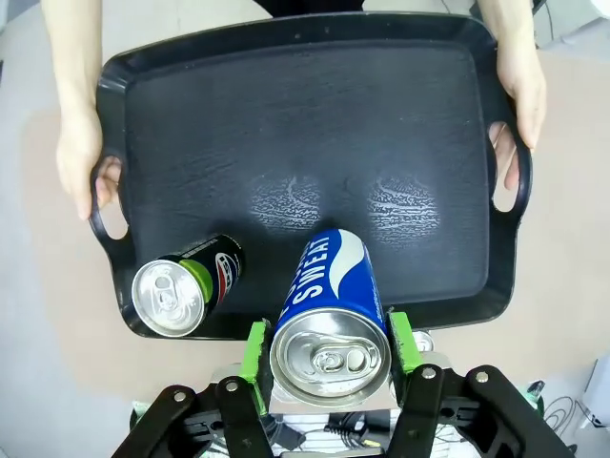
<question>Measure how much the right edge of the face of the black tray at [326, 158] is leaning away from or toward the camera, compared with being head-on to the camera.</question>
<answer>0°.</answer>
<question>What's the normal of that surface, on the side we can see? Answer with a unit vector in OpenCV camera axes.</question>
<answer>[-0.07, 0.14, -0.99]</answer>
